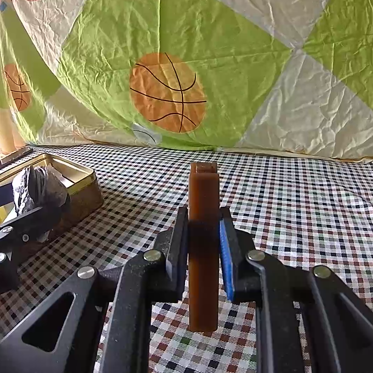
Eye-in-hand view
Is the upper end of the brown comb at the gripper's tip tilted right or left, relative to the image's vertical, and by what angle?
1 deg right
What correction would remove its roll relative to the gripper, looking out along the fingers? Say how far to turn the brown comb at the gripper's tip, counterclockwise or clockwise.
0 deg
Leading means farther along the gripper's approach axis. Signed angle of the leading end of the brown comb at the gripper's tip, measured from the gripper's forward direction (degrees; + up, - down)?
59
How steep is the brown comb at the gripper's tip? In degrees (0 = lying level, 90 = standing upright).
49 deg
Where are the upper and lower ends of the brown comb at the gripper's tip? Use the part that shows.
(x=204, y=162) and (x=202, y=333)
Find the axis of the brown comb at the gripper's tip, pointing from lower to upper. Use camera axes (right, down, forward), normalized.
[0.02, -0.99, 0.15]
